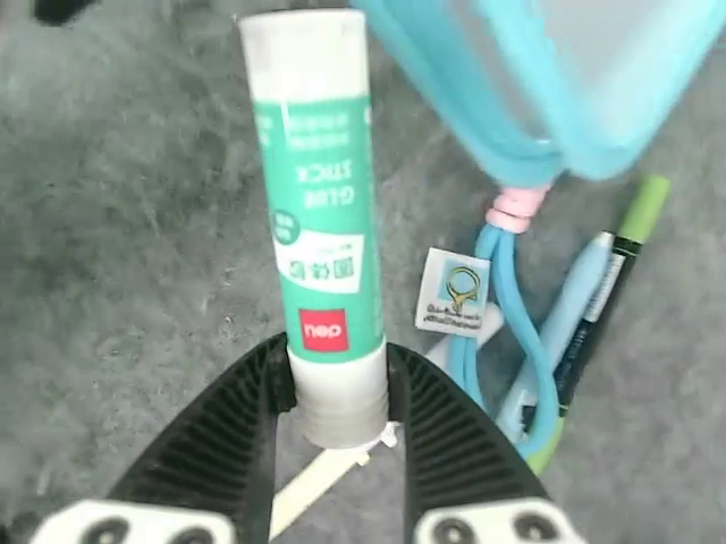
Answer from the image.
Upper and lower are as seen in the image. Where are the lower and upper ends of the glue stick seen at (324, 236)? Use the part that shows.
(346, 447) and (301, 10)

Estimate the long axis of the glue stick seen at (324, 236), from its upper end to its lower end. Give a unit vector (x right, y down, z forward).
(0.06, 0.91, 0.42)

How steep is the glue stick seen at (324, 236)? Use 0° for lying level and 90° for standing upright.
12°.

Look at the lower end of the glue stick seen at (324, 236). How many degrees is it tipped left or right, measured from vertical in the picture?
Right by 6°.

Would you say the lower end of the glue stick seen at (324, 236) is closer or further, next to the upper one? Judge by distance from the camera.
Further.

